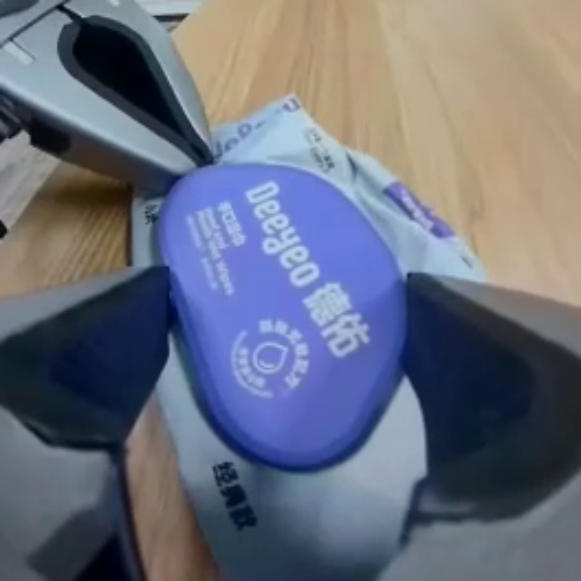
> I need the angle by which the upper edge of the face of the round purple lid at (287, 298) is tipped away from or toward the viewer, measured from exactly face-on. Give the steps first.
Normal (right, down, forward): x=-0.06, y=-0.31, z=-0.95
Result: away from the viewer by 17°
